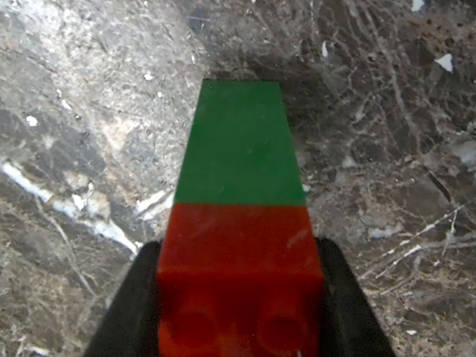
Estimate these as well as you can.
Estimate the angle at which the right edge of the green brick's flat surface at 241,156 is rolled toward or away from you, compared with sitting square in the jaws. 1 degree away
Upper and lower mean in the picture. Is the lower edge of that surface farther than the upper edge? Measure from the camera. no
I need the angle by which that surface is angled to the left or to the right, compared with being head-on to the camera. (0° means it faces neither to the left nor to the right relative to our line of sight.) 3 degrees right
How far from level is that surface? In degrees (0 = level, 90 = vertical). 90 degrees
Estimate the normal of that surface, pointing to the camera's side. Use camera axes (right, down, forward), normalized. x=0.03, y=-0.84, z=-0.54
